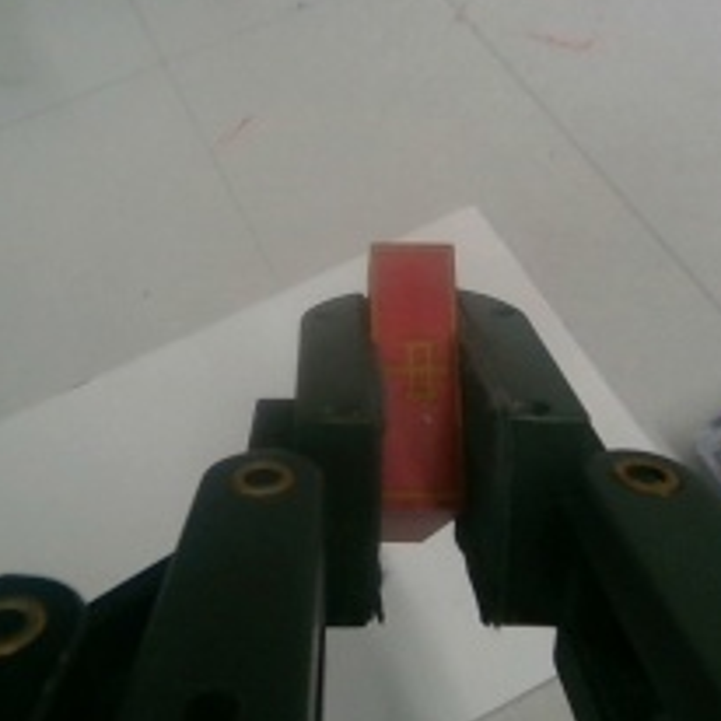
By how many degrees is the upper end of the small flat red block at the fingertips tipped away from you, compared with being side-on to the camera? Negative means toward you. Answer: 22
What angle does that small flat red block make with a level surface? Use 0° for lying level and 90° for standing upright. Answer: 3 degrees
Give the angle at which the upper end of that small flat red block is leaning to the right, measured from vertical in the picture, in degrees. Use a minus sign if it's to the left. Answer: -4
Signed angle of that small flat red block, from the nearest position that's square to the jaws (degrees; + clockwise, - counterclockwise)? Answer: -1
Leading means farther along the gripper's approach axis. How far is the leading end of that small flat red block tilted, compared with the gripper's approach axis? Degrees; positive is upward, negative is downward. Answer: 46
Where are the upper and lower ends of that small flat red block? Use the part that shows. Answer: (409, 241) and (429, 540)
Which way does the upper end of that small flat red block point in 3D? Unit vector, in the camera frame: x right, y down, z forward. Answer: [-0.03, -0.92, 0.39]
